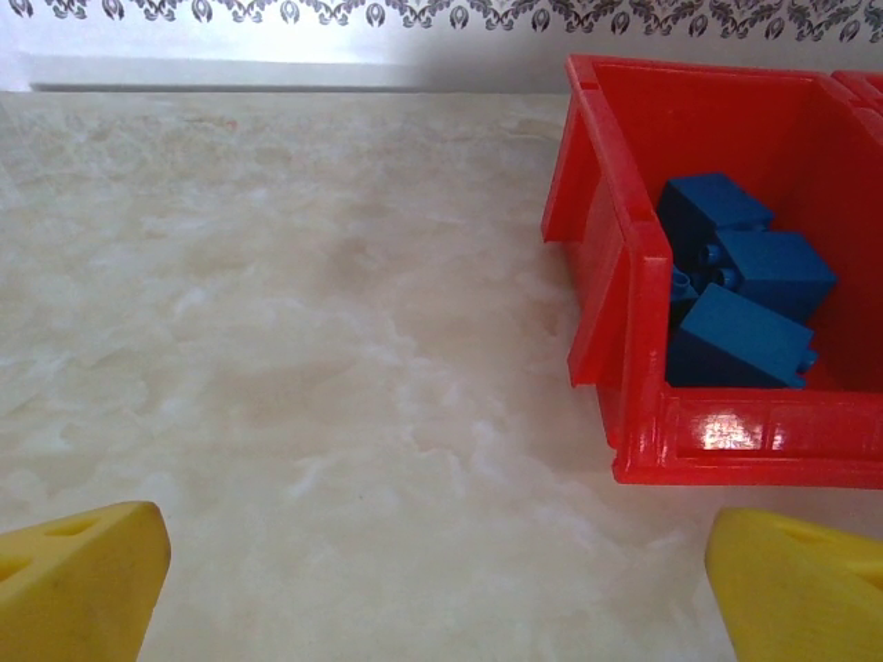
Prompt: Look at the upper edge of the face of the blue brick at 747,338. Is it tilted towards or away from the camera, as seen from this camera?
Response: away

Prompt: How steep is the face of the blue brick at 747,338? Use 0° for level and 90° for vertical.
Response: 3°

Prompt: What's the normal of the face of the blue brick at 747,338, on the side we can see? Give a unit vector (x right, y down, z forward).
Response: [0.05, -0.65, -0.76]

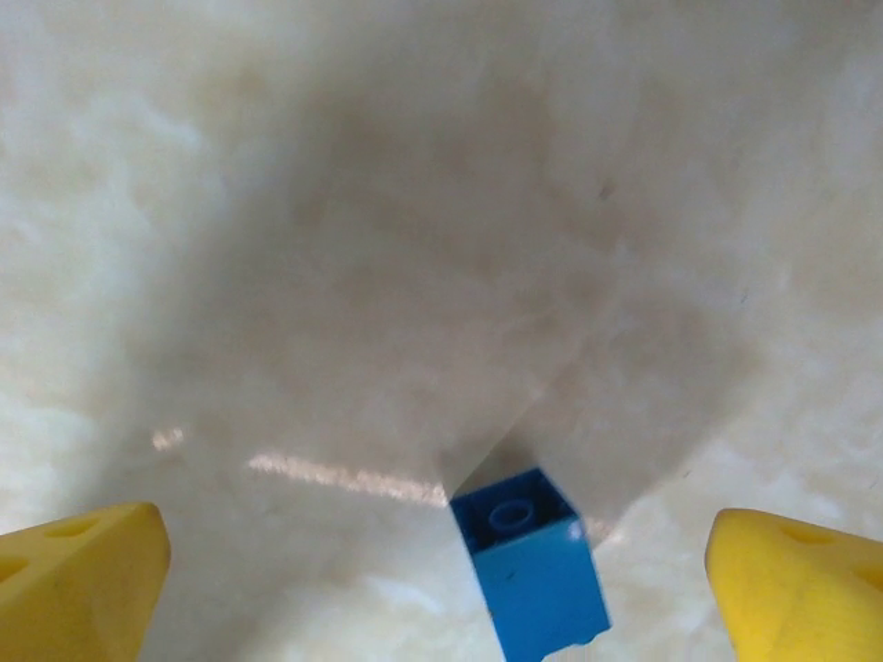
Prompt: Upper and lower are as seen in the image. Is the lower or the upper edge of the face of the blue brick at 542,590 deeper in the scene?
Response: lower

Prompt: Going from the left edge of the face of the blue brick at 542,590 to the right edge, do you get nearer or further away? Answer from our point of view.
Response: further away

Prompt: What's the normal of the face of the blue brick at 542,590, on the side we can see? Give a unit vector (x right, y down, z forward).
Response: [0.16, 0.14, -0.98]

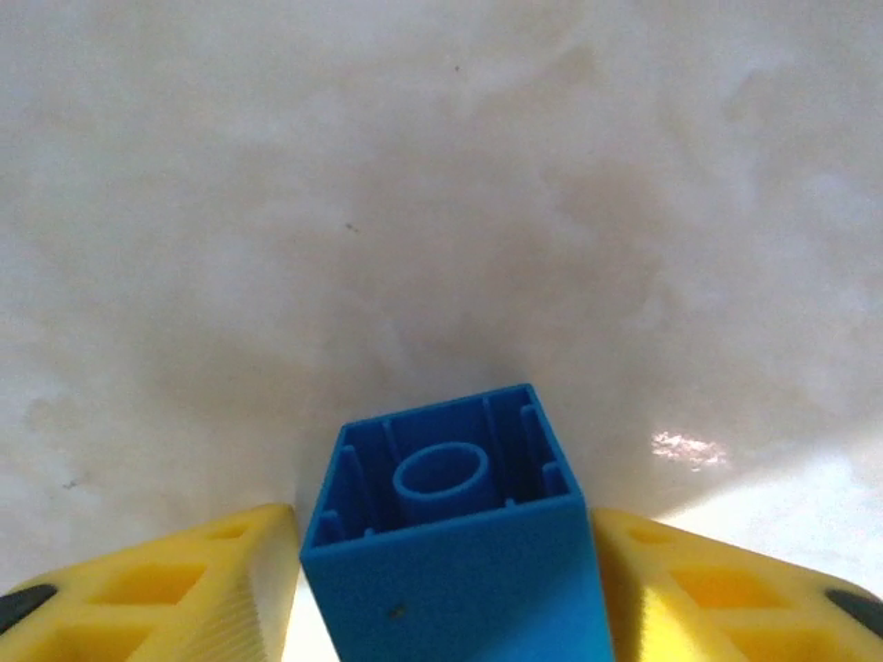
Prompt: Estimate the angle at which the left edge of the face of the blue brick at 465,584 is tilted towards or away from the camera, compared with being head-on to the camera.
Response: towards by 4°

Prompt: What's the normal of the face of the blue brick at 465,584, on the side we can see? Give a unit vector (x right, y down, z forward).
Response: [0.02, 0.24, -0.97]

